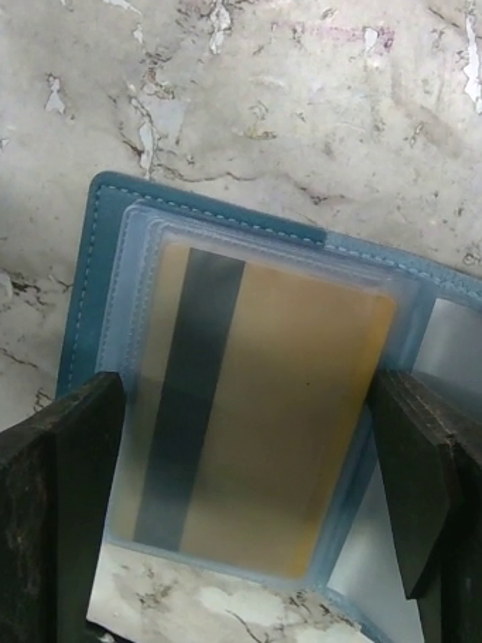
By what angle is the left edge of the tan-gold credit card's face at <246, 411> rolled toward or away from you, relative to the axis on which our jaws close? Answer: 5 degrees away from me
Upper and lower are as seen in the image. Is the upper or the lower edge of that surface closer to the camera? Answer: The upper edge
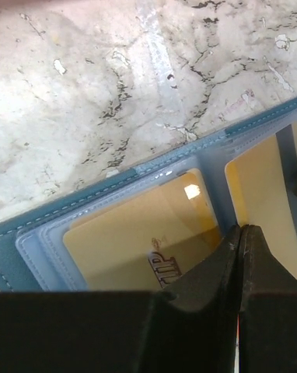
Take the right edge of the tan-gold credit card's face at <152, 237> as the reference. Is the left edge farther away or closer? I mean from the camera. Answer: Closer
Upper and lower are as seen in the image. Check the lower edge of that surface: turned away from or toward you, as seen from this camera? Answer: Away from me
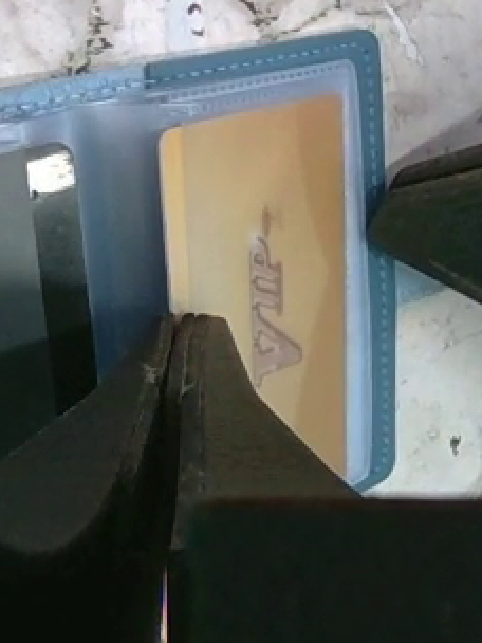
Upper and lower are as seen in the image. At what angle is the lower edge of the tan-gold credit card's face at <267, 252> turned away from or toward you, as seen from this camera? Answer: 11 degrees away from me
